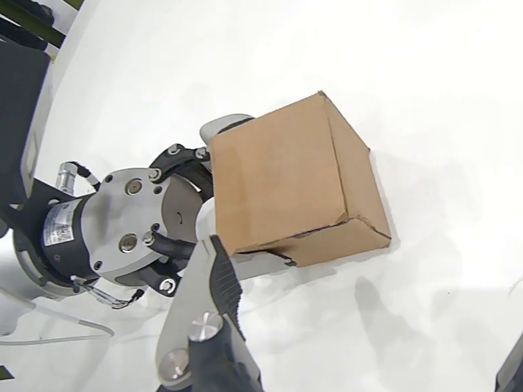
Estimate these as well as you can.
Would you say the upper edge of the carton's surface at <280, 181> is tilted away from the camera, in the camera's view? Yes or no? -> yes
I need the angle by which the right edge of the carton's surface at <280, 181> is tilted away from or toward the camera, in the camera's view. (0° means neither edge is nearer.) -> toward the camera by 35 deg
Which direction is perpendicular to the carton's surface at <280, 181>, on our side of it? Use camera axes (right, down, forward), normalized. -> (-0.60, -0.22, -0.77)
